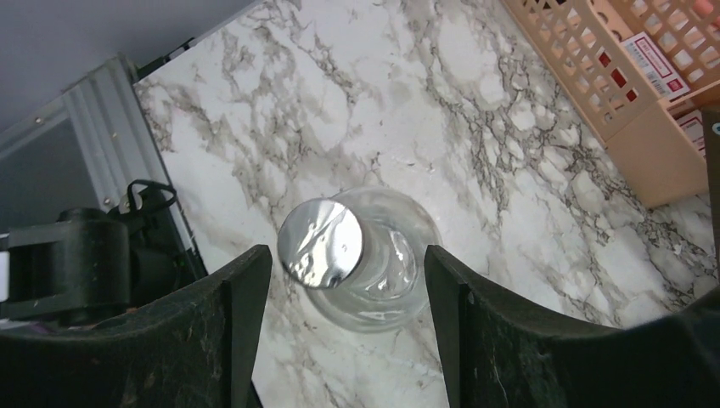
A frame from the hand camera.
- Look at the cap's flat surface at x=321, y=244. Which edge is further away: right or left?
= Left
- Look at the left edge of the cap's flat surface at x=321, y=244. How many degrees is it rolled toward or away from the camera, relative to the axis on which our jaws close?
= Away by 11 deg
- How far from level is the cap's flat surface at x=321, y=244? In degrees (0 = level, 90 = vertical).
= 0 deg
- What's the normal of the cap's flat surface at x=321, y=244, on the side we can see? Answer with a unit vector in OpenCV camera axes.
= (-0.20, -0.19, -0.96)
